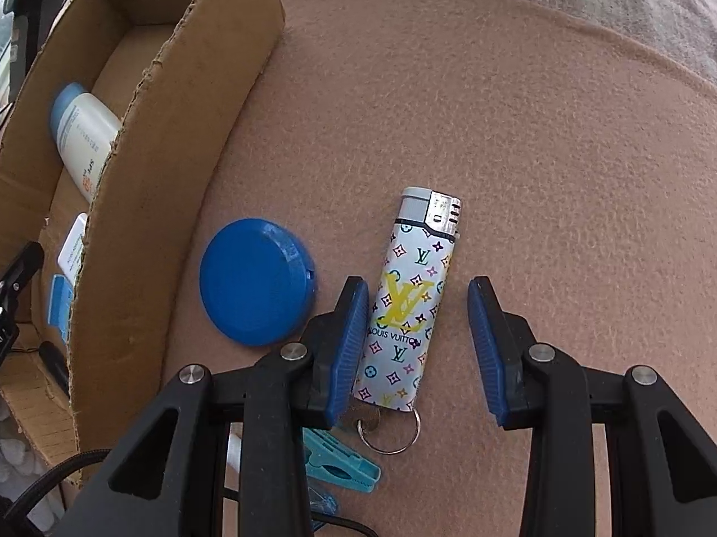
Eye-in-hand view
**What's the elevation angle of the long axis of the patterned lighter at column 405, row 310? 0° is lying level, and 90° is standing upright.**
3 deg

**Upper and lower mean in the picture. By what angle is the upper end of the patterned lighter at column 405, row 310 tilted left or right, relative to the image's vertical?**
14 deg right

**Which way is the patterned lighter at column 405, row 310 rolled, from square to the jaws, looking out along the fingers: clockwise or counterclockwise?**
clockwise

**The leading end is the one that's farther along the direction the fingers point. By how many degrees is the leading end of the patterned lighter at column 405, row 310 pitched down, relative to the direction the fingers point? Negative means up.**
-63

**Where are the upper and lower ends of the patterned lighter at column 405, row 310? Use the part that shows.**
column 435, row 190 and column 374, row 428

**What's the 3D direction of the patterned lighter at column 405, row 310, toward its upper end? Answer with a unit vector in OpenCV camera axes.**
x=0.26, y=-0.97, z=-0.04

